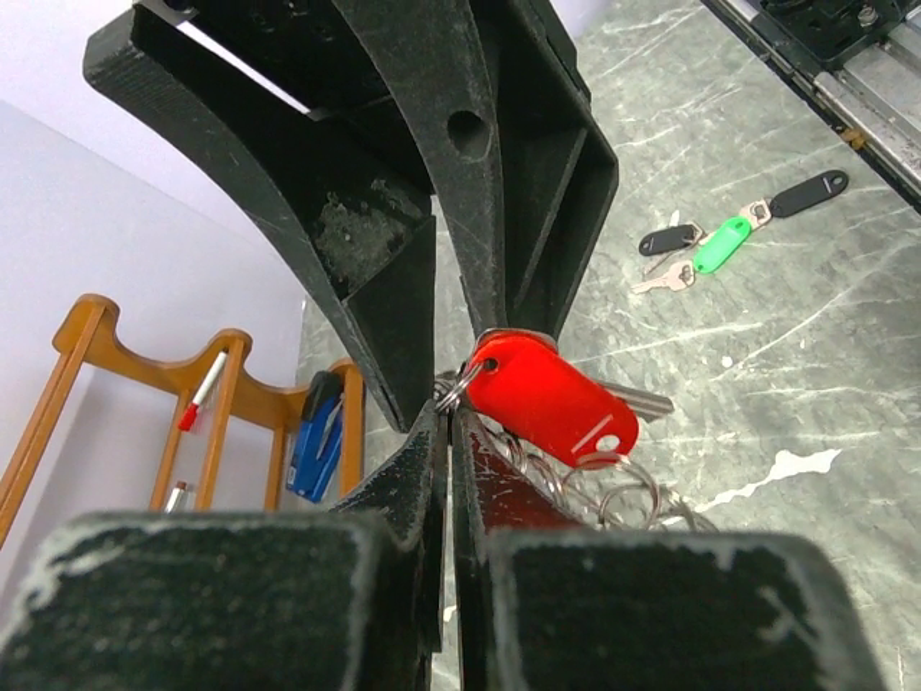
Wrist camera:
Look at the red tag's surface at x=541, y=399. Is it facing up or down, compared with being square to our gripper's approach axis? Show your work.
Normal (right, down, forward): (0.05, 0.38, -0.92)
Fingers: (0.01, -0.76, 0.65)
Result: up

